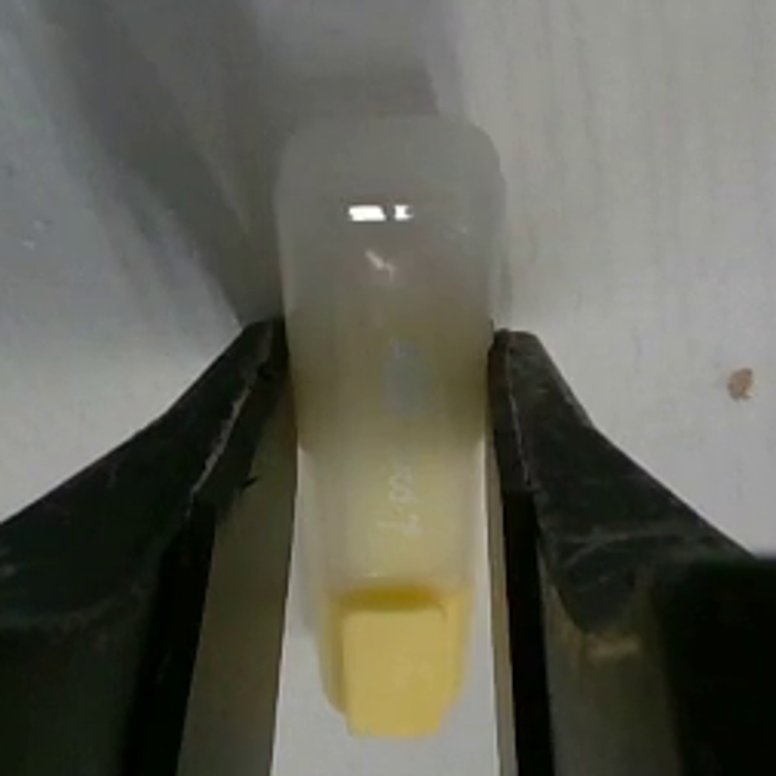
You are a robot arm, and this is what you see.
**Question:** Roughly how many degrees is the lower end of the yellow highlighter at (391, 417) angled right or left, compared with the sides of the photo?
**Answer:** right by 2 degrees

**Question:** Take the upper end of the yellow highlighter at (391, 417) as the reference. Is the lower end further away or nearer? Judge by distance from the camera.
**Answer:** further away

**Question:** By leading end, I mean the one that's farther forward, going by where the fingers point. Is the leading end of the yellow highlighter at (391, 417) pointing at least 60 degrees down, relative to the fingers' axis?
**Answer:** no

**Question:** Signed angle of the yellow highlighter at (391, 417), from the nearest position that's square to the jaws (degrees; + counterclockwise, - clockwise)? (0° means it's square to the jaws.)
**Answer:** 0

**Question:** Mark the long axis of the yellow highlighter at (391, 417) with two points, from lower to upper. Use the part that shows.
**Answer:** (400, 737) and (383, 118)

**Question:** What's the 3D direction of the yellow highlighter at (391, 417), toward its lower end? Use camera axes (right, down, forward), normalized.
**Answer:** (0.03, 0.79, 0.61)

